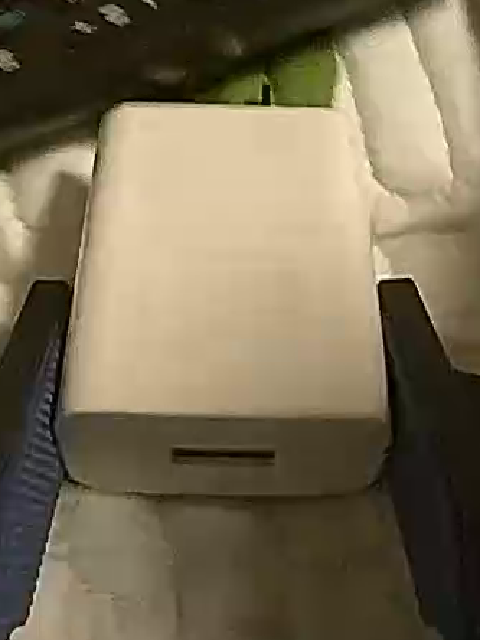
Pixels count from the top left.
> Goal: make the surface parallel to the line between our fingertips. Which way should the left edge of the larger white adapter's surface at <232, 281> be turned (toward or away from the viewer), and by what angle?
0 degrees
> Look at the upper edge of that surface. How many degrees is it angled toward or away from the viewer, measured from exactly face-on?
37 degrees away
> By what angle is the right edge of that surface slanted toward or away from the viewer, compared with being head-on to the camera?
2 degrees away
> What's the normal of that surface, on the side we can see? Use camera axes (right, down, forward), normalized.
[0.03, -0.56, -0.83]
